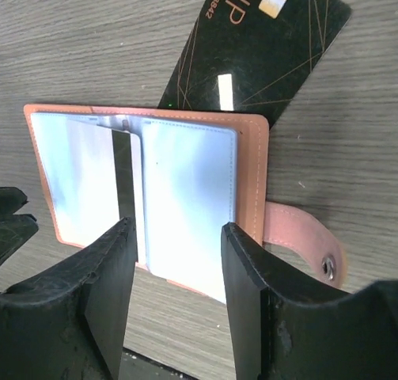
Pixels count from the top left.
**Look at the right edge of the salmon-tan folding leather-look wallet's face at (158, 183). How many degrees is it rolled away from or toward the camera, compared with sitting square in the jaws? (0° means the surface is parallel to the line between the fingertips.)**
31 degrees toward

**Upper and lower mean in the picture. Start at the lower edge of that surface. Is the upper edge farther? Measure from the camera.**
No

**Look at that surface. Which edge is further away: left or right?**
Left

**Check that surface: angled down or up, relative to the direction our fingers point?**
Up

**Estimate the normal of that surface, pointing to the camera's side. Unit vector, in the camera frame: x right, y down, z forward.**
x=-0.48, y=0.34, z=-0.81

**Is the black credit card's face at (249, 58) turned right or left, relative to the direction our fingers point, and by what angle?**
33 degrees left

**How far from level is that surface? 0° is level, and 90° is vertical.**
1 degree

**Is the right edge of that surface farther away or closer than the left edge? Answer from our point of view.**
Closer

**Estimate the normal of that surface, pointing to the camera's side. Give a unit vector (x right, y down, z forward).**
x=-0.47, y=0.36, z=-0.81

